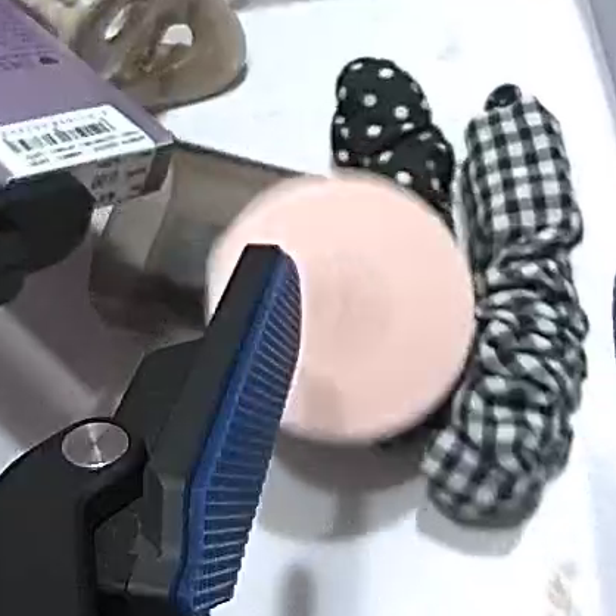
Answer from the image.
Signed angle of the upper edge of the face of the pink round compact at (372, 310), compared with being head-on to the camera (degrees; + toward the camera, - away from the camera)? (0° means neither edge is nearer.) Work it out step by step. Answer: Normal (right, down, forward): [0.04, 0.04, -1.00]
Result: 2
